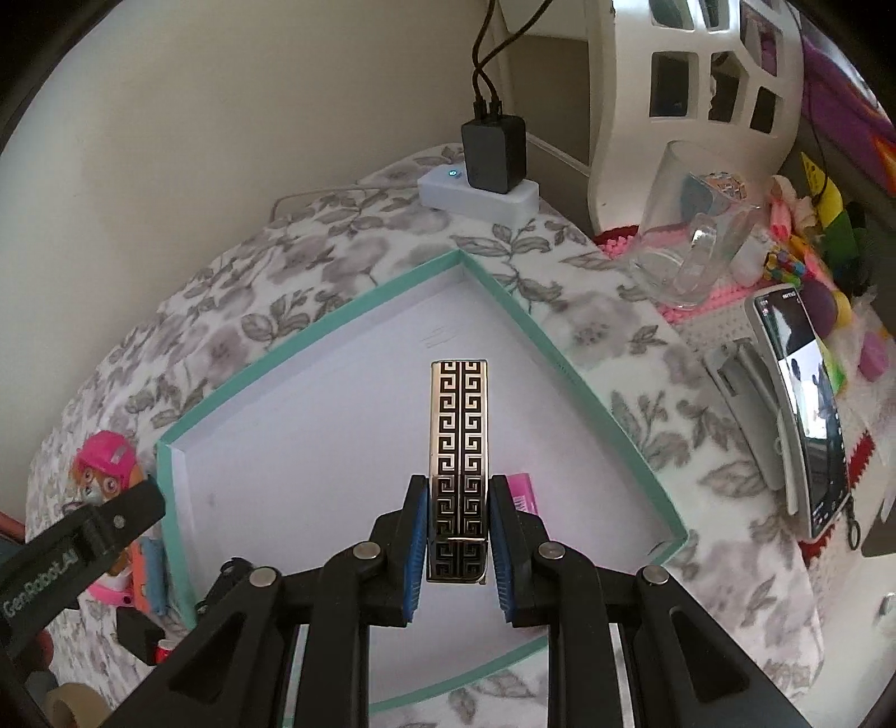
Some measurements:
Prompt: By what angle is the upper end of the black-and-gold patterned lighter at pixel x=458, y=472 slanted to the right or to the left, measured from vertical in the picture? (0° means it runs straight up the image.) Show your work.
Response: Ends: upper x=460, y=360; lower x=456, y=583
Result: 1° right

